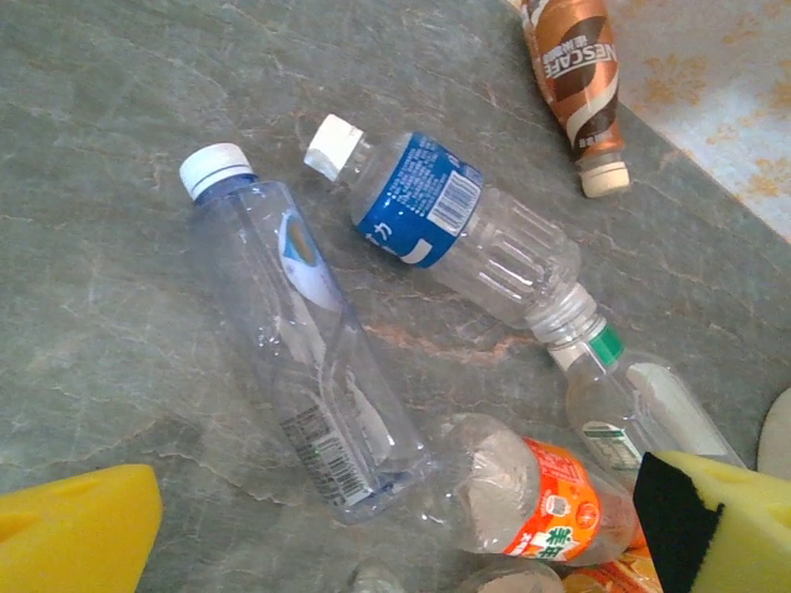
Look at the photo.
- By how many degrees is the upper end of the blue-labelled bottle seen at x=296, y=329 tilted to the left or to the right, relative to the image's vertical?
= 25 degrees left
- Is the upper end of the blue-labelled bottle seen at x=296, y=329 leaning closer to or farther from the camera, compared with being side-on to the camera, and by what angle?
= 6 degrees farther
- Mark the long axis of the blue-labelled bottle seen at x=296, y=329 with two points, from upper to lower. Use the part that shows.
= x=212, y=145 and x=381, y=511
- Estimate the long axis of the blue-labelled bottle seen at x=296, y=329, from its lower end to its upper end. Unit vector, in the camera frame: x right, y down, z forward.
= x=-0.43, y=-0.90, z=0.07
